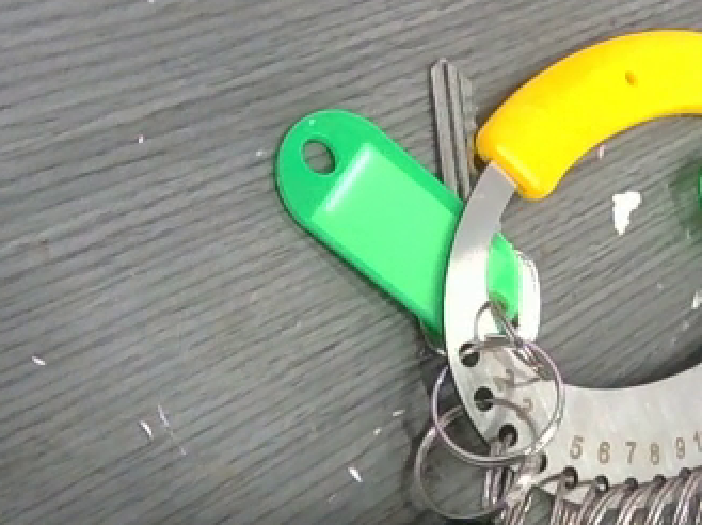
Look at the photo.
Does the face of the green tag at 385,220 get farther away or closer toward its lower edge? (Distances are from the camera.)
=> Closer.
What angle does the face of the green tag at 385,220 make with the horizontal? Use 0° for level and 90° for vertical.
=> 2 degrees.
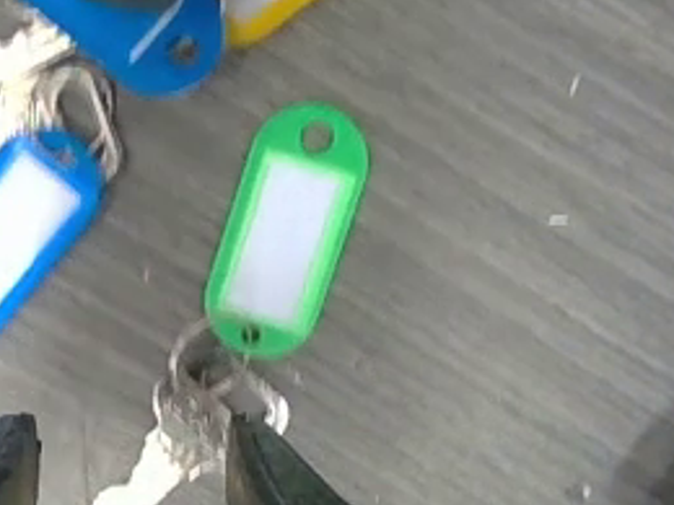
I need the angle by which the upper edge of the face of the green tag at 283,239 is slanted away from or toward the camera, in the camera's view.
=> Toward by 7 degrees.
